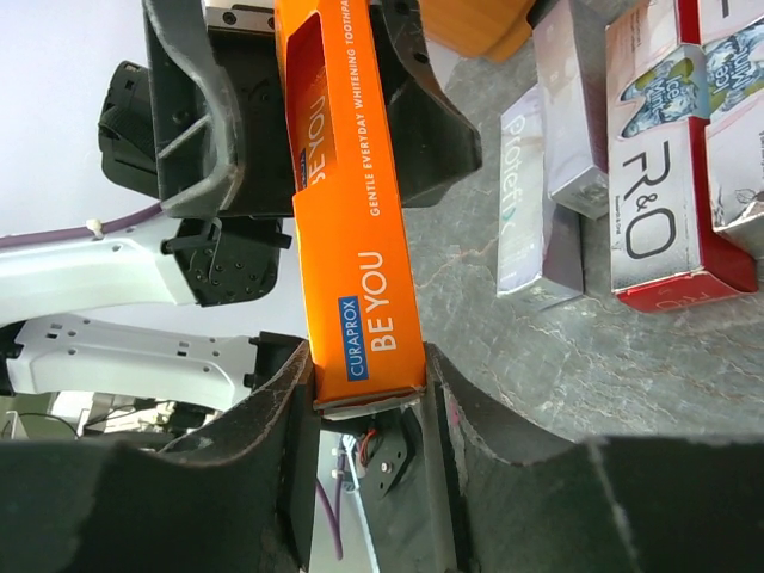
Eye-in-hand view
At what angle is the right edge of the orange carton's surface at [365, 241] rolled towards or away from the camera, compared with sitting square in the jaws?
Away by 1 degree
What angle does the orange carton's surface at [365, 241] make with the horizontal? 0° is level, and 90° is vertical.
65 degrees
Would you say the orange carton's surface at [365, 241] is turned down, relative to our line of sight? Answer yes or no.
No
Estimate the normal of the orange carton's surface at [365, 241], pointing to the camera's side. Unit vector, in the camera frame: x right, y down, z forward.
(0.02, -0.25, -0.97)
